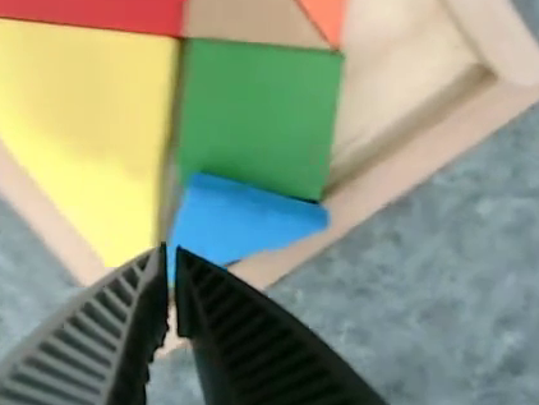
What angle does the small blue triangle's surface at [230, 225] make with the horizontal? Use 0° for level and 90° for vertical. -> 10°
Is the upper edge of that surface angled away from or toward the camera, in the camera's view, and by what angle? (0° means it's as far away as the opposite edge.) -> Toward by 28°
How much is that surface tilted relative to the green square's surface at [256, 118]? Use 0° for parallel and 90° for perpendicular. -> 9°
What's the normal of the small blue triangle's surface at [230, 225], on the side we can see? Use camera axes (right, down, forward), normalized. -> [-0.06, 0.43, -0.90]
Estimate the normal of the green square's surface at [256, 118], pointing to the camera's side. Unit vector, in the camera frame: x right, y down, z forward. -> [-0.05, 0.28, -0.96]
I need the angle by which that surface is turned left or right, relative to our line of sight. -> Left by 4°
